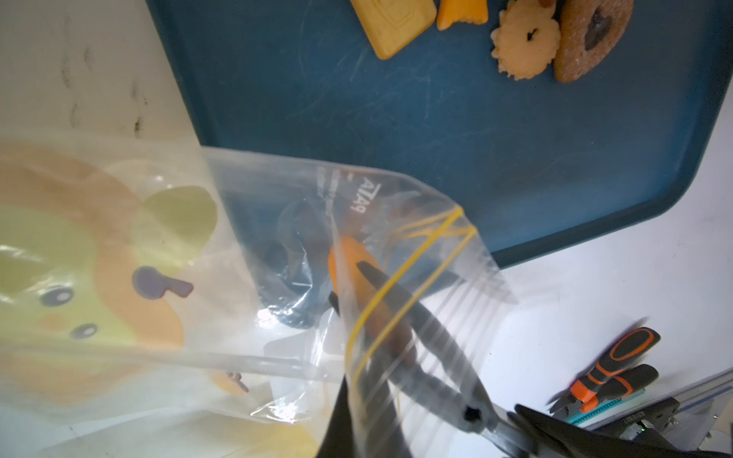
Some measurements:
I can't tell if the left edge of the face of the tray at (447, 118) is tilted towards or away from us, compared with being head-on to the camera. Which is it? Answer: Towards us.
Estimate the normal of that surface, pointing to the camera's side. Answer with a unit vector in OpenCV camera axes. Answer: (0.25, 0.37, -0.90)
